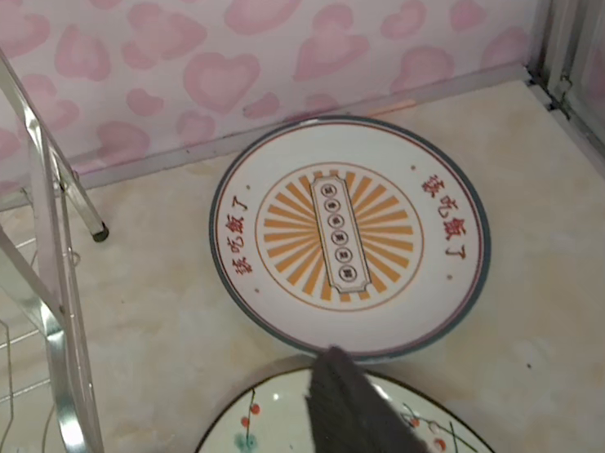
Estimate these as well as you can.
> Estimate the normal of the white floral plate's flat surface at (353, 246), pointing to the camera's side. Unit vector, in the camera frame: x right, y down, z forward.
[-0.09, -0.53, -0.84]
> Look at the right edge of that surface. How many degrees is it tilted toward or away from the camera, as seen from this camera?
1° toward
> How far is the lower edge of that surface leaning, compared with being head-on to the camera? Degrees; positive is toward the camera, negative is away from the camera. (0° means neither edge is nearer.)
31
